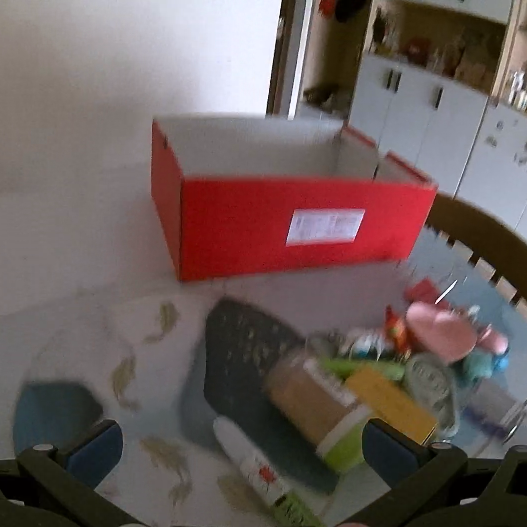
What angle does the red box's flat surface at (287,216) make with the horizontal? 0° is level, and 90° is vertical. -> 86°
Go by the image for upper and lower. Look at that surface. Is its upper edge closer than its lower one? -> Yes
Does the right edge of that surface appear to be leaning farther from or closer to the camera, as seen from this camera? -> Farther from the camera
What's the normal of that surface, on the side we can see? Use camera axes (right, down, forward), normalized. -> x=0.34, y=0.64, z=-0.69
